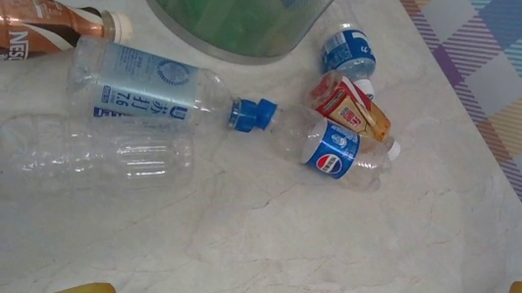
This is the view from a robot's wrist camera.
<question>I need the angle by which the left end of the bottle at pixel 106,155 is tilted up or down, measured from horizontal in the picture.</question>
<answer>0°.</answer>
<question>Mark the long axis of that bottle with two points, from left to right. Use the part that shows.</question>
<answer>0,156 and 192,154</answer>
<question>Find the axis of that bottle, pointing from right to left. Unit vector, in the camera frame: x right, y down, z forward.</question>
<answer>[-0.90, 0.00, -0.44]</answer>
